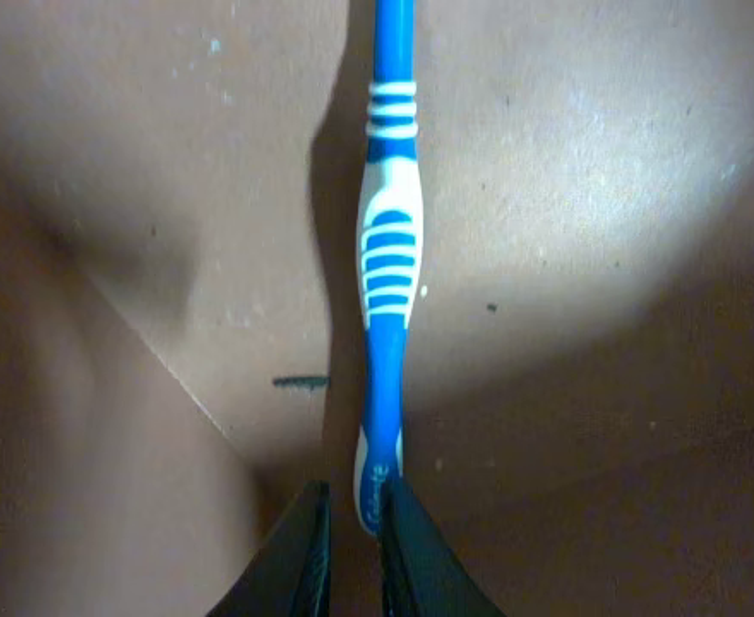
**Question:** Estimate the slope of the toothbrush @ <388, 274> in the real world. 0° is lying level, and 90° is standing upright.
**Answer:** 9 degrees

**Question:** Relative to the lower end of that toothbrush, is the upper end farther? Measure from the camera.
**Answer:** No

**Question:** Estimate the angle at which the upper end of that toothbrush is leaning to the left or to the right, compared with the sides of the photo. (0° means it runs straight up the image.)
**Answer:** 1 degree right

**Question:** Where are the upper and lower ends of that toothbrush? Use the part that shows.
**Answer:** <394, 0> and <383, 534>

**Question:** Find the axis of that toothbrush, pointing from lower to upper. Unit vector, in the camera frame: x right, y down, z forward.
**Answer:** (0.01, -0.92, -0.40)

